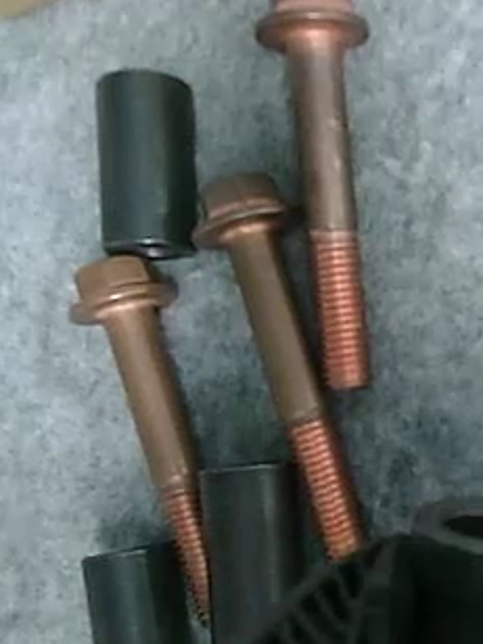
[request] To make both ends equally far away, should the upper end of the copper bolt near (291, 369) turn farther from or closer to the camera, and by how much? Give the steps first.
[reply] Ends: upper (227, 177); lower (351, 553)
Axis, lower to upper (right, down, forward): [-0.29, -0.94, 0.18]
Result: Turn it closer to the camera by 7 deg.
